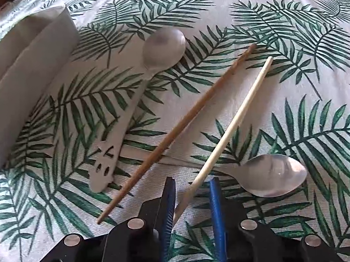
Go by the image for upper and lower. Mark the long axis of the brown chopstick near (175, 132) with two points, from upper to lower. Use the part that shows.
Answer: (255, 44) and (97, 223)
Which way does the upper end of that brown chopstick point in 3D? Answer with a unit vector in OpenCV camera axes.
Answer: (0.63, -0.71, 0.32)
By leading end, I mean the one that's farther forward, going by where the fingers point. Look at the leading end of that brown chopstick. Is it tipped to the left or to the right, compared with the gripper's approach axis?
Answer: Right
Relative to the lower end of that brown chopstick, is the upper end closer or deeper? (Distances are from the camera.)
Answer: Deeper
